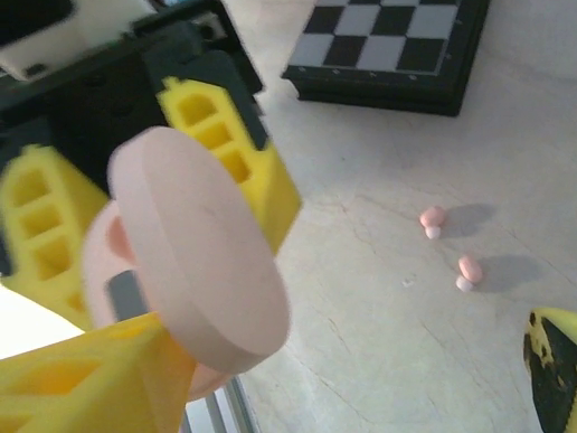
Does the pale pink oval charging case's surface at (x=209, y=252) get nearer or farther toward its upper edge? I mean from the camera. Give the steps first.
Normal (right, down, forward): (0.83, -0.39, -0.40)
Result: Farther
